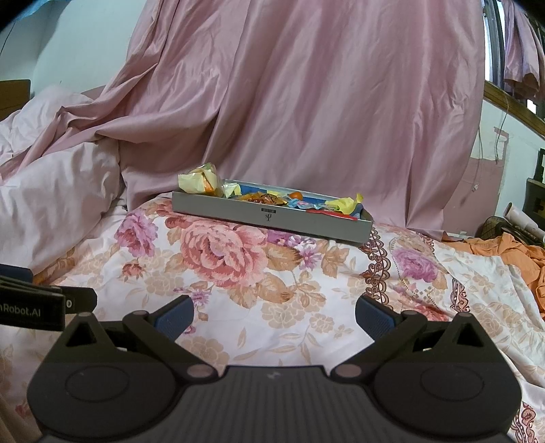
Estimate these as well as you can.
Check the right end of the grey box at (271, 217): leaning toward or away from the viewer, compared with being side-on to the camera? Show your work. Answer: Ends: right (370, 236); left (171, 200)
Axis, left to right (right, down, forward): [0.97, 0.18, -0.16]
Result: Toward
